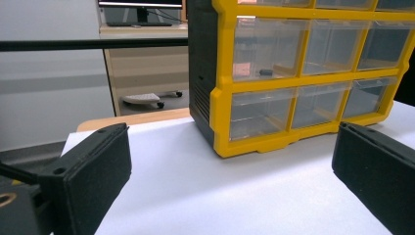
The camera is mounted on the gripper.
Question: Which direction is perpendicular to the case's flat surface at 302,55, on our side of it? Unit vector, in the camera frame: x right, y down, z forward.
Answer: [0.37, 0.43, -0.82]

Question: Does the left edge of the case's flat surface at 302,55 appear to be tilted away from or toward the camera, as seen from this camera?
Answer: Toward.

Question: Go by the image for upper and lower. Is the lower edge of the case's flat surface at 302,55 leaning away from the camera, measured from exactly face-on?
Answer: Yes.

